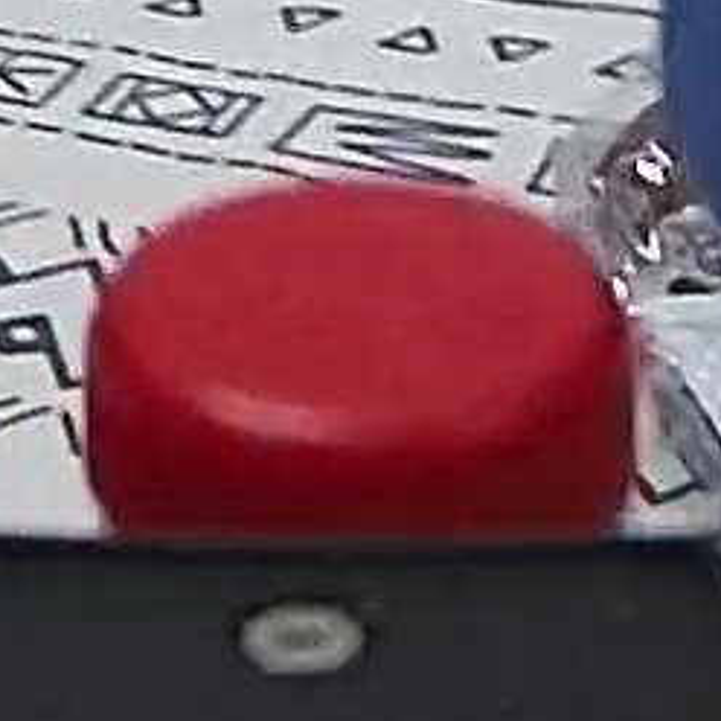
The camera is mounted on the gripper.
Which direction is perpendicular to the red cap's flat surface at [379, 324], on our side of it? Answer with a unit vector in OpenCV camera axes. x=-0.03, y=-0.74, z=-0.67
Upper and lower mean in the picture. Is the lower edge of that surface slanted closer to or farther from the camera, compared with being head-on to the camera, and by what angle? closer by 49 degrees
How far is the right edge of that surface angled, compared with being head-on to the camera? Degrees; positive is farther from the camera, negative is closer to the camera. -3
